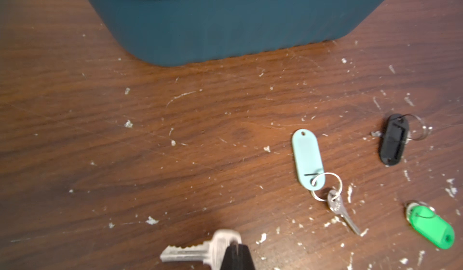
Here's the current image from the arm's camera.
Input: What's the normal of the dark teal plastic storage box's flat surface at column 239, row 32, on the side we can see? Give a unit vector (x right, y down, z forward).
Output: [0.28, 0.95, -0.11]
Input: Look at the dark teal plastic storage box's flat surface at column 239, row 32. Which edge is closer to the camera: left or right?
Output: left
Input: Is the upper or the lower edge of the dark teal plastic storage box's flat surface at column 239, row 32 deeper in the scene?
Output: lower
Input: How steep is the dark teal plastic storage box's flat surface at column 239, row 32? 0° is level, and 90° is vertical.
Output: 83 degrees
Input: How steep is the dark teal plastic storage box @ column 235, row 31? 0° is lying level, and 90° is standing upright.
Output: 2 degrees
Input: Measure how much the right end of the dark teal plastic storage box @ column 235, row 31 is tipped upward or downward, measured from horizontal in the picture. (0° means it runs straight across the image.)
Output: up by 5 degrees
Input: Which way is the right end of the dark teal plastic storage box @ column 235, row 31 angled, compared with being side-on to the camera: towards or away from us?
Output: away
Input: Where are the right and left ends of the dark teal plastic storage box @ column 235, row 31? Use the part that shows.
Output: column 375, row 19 and column 106, row 42
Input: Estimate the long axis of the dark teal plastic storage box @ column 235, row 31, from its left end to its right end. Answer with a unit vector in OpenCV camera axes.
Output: [0.93, -0.23, 0.30]
